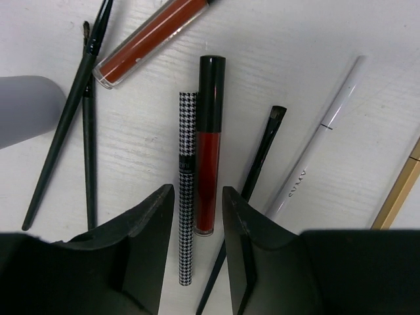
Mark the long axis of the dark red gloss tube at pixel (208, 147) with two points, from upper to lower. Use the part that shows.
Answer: (212, 55) and (204, 236)
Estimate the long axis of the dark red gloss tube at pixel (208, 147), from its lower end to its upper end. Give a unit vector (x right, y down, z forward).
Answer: (0.05, -0.94, -0.34)
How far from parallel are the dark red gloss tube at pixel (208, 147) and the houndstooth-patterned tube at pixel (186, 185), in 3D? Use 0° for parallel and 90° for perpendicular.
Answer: 1°.
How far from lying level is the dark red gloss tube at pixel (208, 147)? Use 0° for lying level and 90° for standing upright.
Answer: 2°.
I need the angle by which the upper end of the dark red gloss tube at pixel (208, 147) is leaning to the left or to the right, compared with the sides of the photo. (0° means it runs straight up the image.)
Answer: 3° to the right.
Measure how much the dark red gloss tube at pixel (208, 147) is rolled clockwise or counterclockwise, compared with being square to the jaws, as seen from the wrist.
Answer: 3° clockwise.
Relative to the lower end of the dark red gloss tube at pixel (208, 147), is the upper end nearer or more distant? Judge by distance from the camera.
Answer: Nearer.
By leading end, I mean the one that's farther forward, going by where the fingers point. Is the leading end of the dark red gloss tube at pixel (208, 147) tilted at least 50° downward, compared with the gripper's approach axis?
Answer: Nope.
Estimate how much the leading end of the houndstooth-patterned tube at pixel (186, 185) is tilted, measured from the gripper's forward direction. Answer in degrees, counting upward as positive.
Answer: 61
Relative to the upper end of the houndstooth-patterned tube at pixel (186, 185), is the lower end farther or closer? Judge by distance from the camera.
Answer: Farther.
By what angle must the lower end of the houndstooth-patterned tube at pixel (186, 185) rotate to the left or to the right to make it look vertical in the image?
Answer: Turn it 1° to the right.
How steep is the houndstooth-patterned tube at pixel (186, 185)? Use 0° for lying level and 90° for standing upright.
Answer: 2°.
